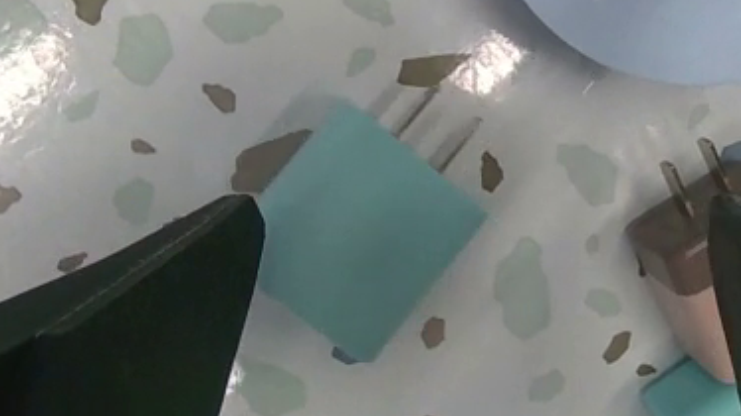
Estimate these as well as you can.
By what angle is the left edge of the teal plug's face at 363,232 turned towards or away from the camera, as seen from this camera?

7 degrees towards.

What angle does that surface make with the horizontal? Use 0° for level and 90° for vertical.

1 degree.

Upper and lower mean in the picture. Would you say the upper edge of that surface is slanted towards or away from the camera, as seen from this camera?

Towards.

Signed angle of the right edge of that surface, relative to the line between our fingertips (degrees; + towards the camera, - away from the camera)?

-17

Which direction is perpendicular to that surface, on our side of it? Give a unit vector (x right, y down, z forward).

x=0.13, y=0.27, z=-0.96

